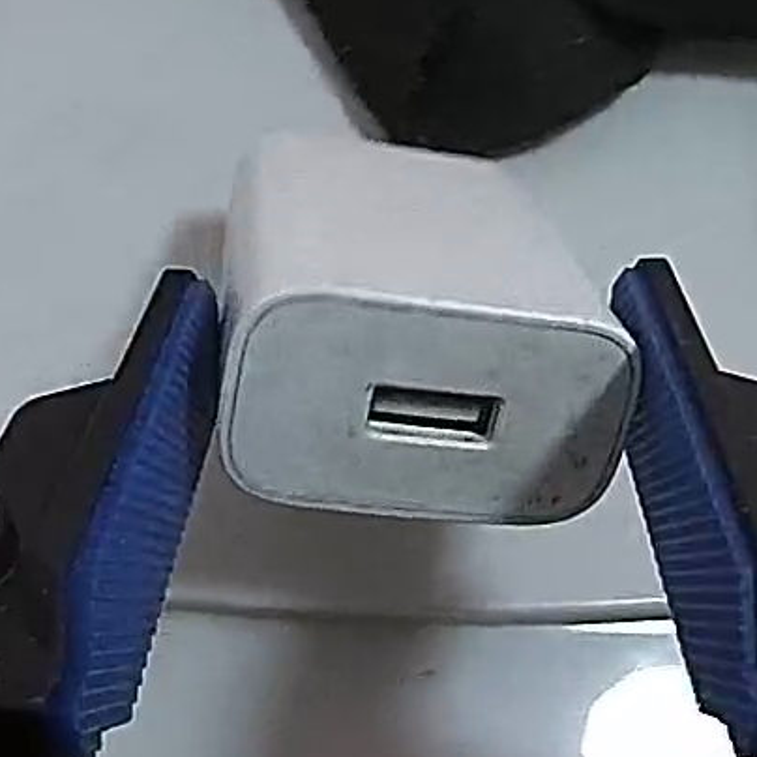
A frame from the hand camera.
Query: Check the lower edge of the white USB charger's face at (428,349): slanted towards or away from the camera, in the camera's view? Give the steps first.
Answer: Normal (right, down, forward): x=0.05, y=0.54, z=-0.84
Result: Away from the camera
